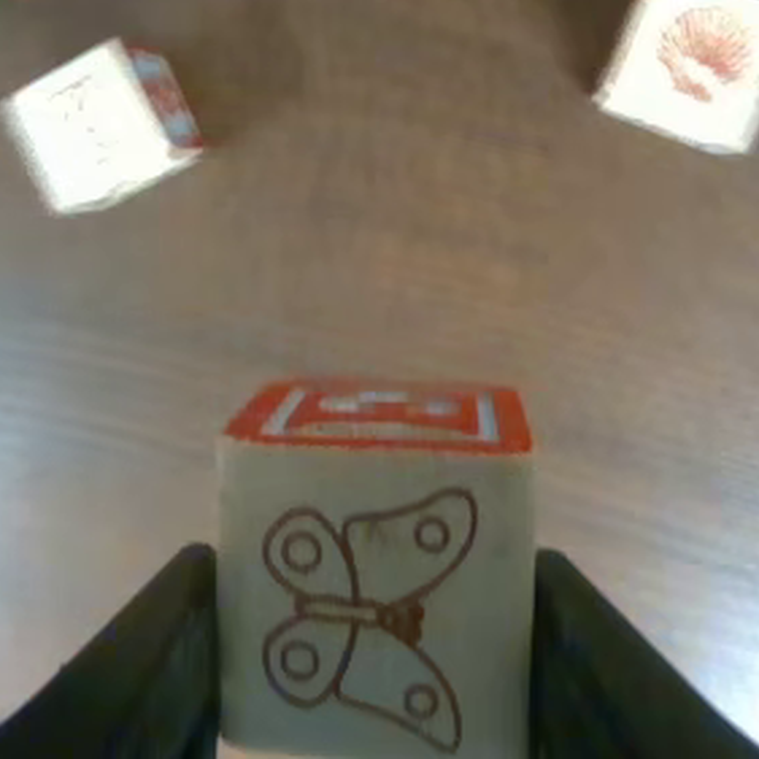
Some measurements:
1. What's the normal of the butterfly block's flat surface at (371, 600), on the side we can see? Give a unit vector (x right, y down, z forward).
[-0.10, 0.12, -0.99]
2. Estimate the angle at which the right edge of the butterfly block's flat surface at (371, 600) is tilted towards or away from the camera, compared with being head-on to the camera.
towards by 7°
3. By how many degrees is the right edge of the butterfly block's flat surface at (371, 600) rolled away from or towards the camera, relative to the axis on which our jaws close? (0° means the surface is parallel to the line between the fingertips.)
towards by 6°
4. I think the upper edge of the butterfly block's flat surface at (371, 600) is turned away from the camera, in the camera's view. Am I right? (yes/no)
no
